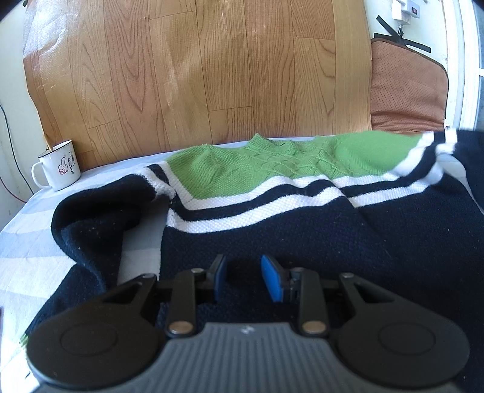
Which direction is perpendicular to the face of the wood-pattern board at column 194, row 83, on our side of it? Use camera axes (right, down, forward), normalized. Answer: (0.14, 0.52, -0.84)
